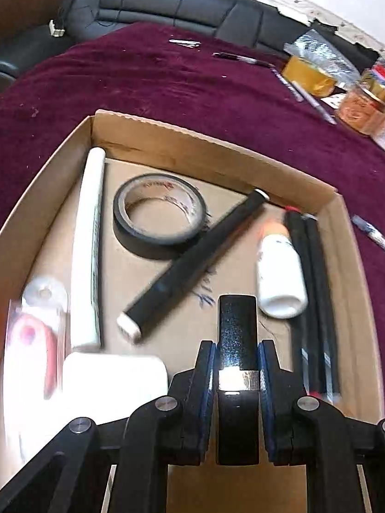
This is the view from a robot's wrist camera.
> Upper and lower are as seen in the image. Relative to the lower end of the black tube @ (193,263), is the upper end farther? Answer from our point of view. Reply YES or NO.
YES
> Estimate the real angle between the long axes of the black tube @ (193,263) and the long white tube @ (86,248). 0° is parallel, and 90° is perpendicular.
46°
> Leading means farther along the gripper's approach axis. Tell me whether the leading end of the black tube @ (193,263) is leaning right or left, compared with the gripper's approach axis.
right
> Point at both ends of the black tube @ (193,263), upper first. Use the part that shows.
(263,192) and (126,336)
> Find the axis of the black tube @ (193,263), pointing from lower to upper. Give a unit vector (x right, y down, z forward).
[0.59, -0.60, 0.55]
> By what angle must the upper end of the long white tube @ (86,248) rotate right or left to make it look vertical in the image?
turn it left by 3°
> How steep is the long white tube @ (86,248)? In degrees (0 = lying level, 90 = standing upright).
0°
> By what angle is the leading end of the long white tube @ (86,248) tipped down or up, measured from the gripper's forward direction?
up by 50°
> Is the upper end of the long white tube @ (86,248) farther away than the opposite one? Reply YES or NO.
YES
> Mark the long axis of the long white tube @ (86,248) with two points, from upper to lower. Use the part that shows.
(98,147) and (88,351)
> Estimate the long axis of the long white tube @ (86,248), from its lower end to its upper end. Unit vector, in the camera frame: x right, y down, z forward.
[-0.15, -0.85, 0.50]
